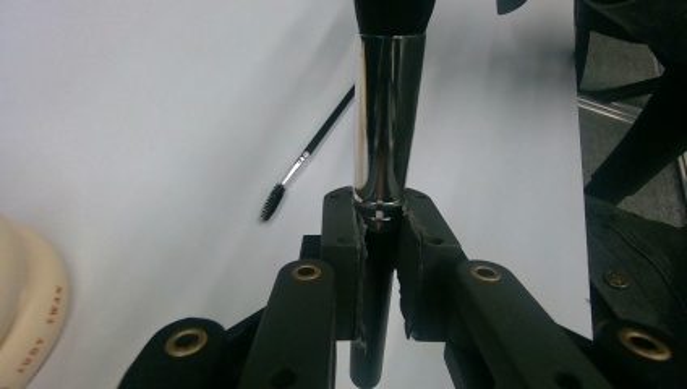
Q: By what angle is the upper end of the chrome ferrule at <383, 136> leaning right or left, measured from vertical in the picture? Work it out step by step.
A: Ends: upper <391, 33>; lower <376, 231>
Result: Right by 4 deg.
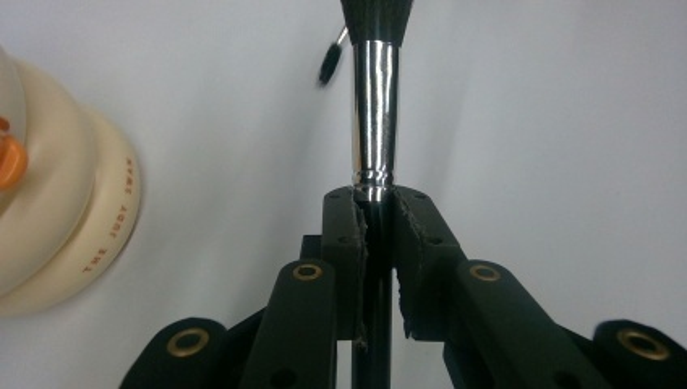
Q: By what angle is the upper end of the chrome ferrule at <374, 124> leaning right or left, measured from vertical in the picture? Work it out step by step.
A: Ends: upper <378, 41>; lower <371, 201>
Result: Right by 3 deg.
